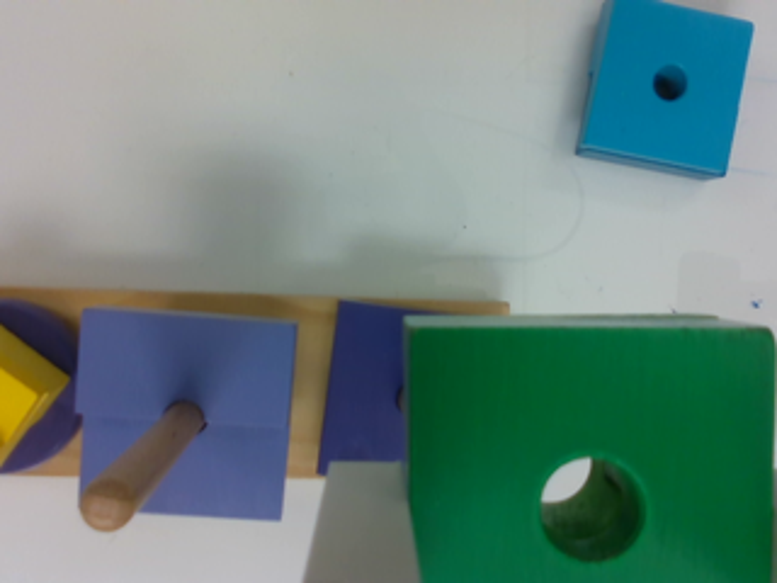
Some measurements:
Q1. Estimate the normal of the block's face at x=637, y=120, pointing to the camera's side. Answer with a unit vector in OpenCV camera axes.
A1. x=0.03, y=0.08, z=-1.00

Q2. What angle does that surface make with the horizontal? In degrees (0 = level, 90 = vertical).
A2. 3 degrees.

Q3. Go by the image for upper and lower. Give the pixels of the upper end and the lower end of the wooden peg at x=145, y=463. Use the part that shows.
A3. x=198, y=407 and x=89, y=524

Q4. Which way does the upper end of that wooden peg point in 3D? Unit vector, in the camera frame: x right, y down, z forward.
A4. x=-0.05, y=-0.07, z=1.00

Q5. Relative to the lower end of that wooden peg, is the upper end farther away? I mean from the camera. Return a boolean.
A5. True

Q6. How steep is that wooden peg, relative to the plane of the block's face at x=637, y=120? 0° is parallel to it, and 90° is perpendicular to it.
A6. 89 degrees.

